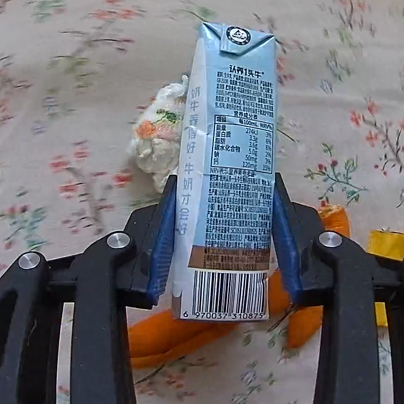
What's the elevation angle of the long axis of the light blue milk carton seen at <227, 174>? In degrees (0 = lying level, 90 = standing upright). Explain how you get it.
Ends: lower <214, 322>; upper <239, 25>
Axis, upper to lower (right, down, forward): (-0.09, 1.00, 0.00)
Up: (0.01, -0.11, -0.99)
Result: 7 deg.
